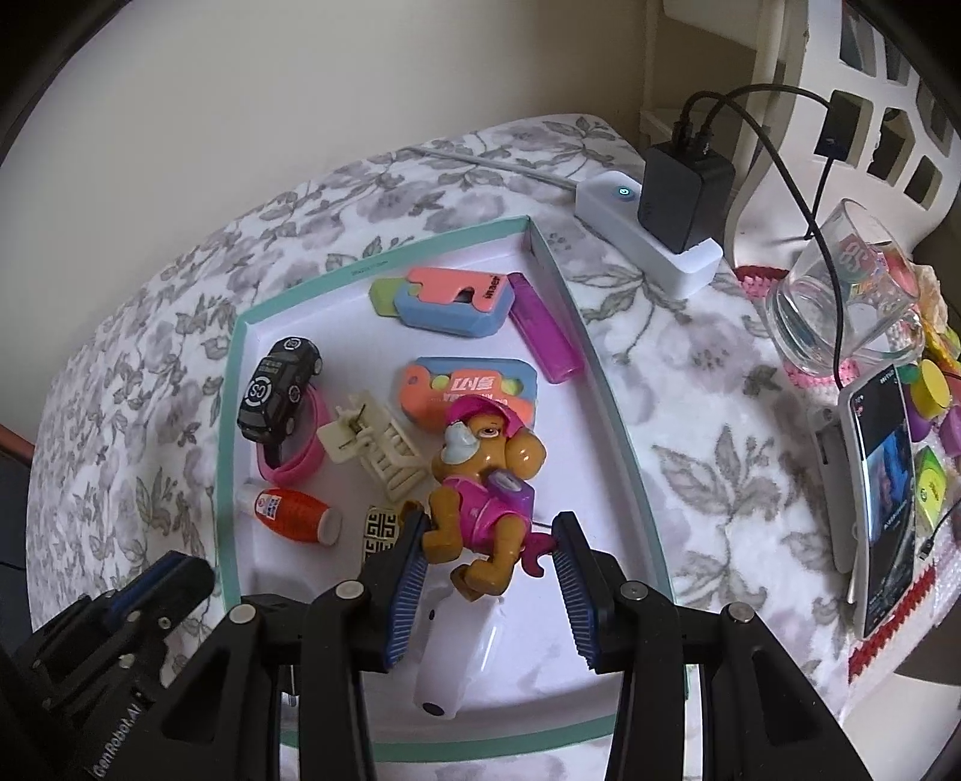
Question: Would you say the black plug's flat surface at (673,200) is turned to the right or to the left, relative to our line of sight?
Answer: left

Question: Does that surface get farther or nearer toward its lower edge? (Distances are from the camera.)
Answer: farther

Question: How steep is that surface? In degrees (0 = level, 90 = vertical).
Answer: 87°

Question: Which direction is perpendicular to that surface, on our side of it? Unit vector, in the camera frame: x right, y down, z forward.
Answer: x=-0.82, y=0.56, z=-0.07

